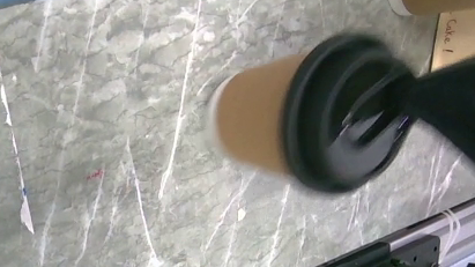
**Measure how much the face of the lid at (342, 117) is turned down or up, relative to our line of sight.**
7 deg down

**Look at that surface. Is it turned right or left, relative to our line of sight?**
Right

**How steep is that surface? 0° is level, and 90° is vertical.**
9 deg

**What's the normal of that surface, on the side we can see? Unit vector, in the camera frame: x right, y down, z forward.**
[0.60, 0.09, -0.80]

